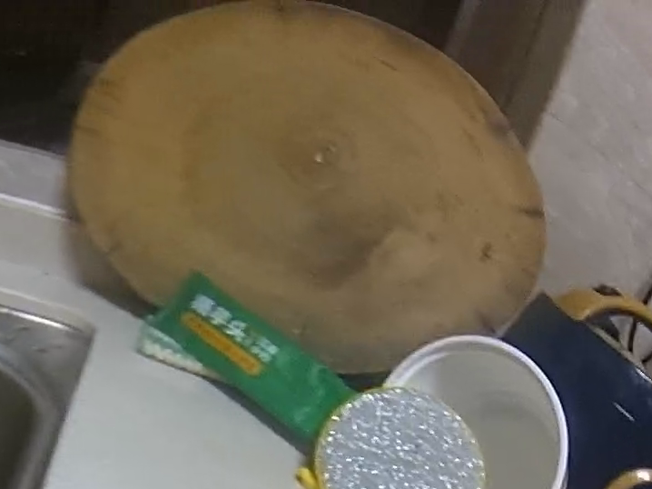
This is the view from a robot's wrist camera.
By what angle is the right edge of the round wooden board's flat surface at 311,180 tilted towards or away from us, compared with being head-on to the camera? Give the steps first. Normal (right, down, forward): (0.18, -0.09, -0.98)
Result: away by 9 deg
